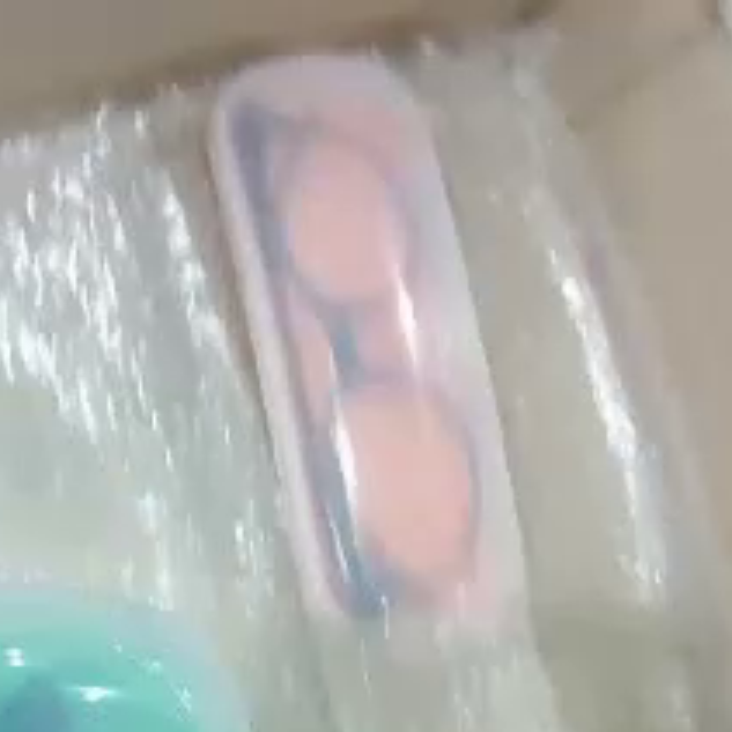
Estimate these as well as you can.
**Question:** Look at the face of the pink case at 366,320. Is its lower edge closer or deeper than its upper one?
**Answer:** closer

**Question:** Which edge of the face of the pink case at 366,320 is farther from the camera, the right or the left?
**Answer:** the right edge

